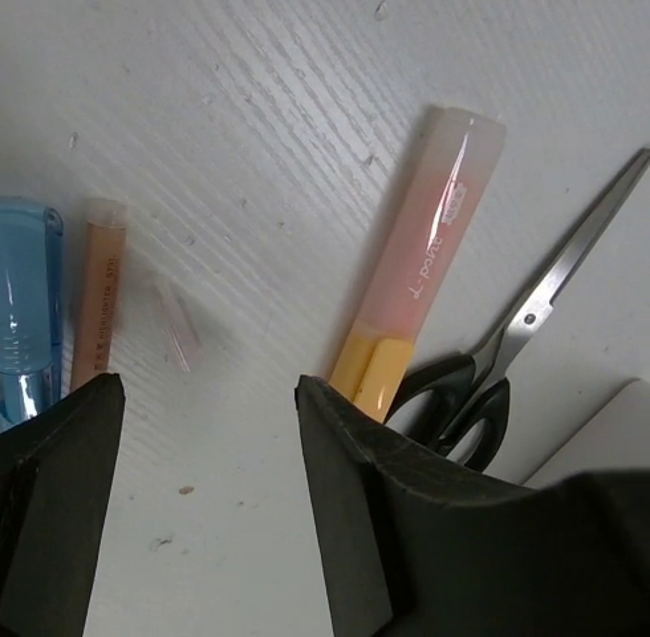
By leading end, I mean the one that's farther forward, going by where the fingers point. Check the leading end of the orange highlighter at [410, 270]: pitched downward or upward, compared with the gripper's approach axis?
up
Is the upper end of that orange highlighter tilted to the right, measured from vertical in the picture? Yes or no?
yes
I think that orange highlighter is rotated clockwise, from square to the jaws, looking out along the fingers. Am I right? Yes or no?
yes
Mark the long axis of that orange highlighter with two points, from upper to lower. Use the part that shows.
[478, 114] and [350, 409]
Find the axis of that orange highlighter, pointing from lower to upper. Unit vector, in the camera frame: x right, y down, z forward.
[0.36, -0.91, -0.19]
